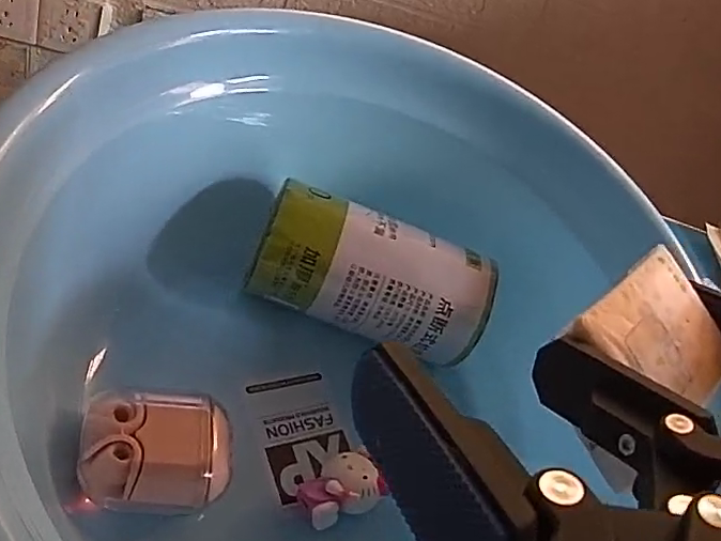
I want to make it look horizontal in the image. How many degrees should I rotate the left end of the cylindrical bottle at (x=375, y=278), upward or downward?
Turn it 21 degrees down
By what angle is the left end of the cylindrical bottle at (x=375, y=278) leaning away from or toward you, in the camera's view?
11 degrees toward
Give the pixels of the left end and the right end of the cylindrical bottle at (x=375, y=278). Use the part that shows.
(x=261, y=233) and (x=487, y=322)
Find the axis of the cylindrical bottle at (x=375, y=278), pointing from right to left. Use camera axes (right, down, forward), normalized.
x=-0.92, y=-0.36, z=-0.16
